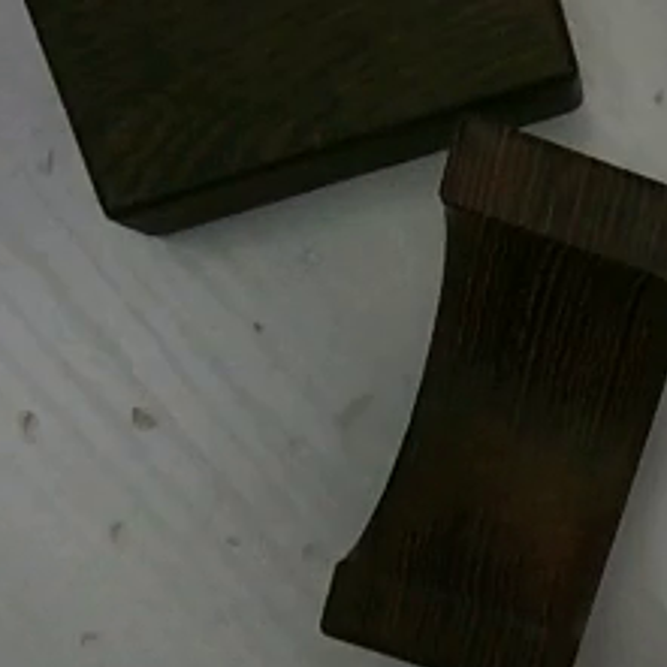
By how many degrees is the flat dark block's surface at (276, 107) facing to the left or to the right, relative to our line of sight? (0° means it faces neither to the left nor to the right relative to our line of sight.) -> Left by 14 deg.
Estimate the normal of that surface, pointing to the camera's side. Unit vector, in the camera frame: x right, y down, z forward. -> (-0.21, -0.01, -0.98)
